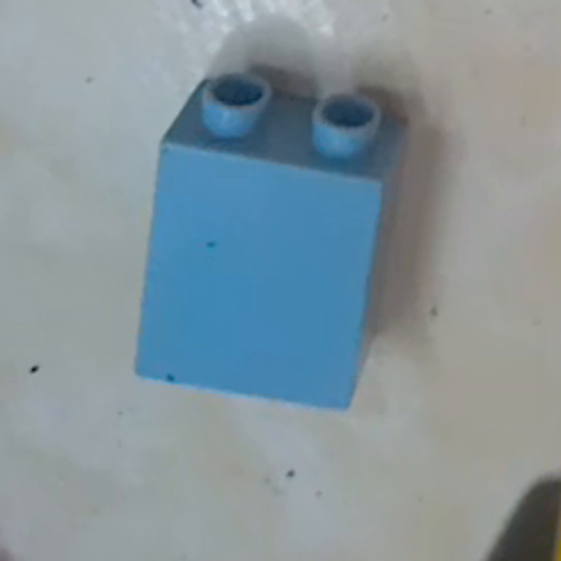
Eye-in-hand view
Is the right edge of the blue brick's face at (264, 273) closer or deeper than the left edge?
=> Closer.
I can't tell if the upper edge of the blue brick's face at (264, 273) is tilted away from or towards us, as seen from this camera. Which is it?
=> Towards.
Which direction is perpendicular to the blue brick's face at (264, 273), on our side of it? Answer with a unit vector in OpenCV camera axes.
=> (-0.27, 0.58, -0.77)
